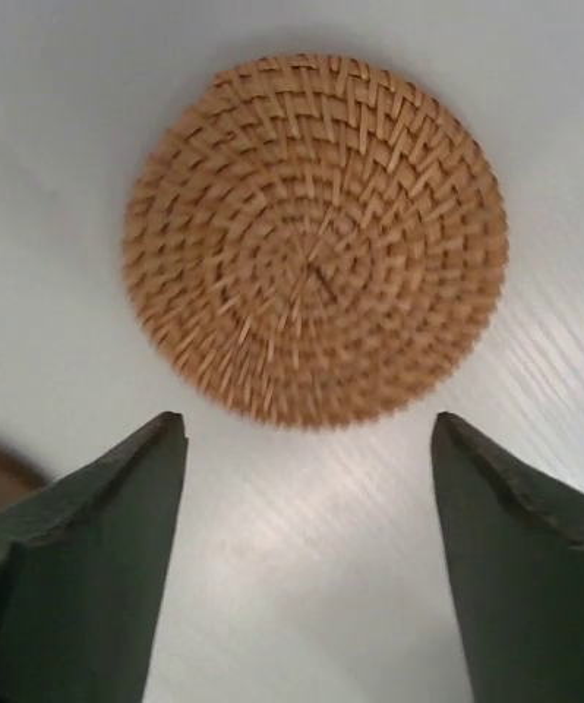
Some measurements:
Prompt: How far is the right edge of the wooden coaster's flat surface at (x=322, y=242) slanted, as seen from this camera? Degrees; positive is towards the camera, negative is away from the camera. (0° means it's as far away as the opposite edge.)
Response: 1

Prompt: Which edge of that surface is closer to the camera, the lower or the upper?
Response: the upper edge

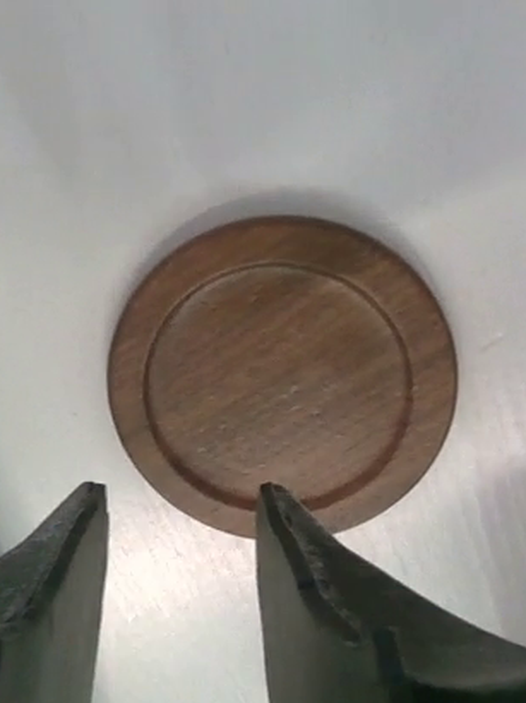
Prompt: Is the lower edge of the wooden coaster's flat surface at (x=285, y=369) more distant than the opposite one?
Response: yes

